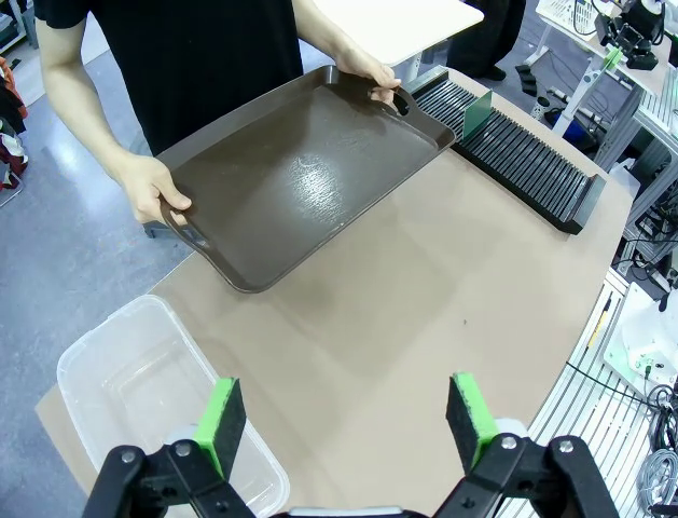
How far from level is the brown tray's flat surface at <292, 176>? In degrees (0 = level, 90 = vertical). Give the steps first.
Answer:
Normal (right, down, forward): x=0.01, y=-0.50, z=-0.87
Up: x=0.05, y=-0.46, z=-0.89
Result: 3 degrees
